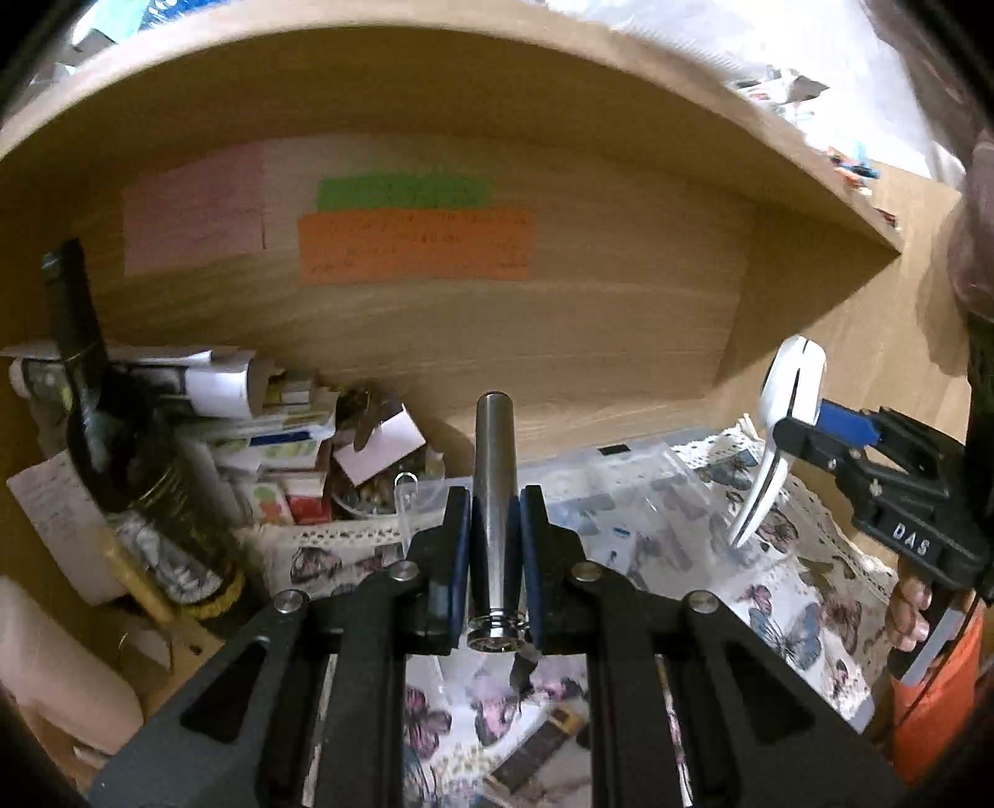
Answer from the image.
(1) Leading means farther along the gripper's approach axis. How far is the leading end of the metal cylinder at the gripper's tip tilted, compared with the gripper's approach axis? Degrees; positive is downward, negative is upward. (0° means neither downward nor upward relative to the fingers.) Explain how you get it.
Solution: Ends: upper (495, 392); lower (495, 651)
Axis, lower to upper (right, down, forward): x=0.00, y=-0.75, z=0.67
Fingers: x=-0.01, y=-0.27, z=0.96
Result: -33
